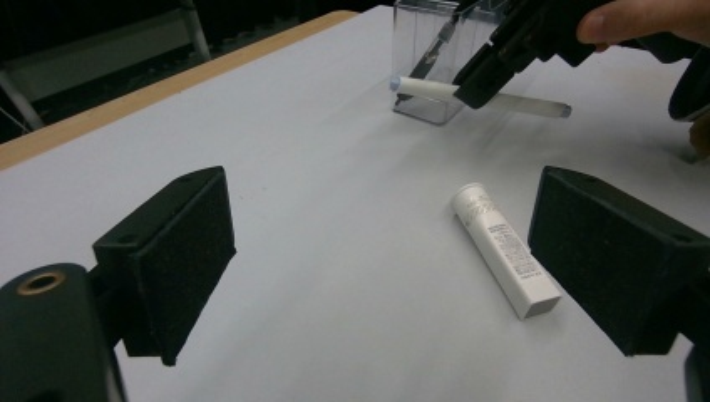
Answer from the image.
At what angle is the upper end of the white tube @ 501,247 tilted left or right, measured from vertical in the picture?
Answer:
34 deg left.
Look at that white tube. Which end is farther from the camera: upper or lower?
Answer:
The upper end.
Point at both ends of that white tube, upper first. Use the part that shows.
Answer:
461,188 and 545,312
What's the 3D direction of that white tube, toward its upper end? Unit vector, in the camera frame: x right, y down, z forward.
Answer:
[-0.26, -0.69, 0.67]
